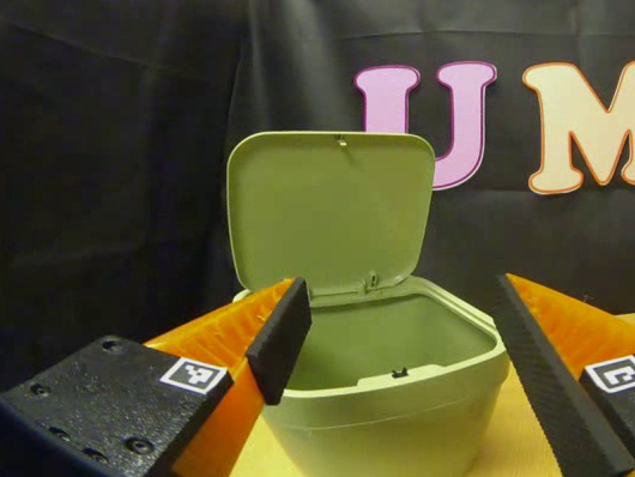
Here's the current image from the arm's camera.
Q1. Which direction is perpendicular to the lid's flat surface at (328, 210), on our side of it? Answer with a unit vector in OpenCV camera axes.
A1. x=0.23, y=0.40, z=-0.89

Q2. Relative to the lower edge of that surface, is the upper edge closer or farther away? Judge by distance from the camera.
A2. closer

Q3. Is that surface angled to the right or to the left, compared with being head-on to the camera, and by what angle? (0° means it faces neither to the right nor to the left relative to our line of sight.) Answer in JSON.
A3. {"direction": "right", "degrees": 16}

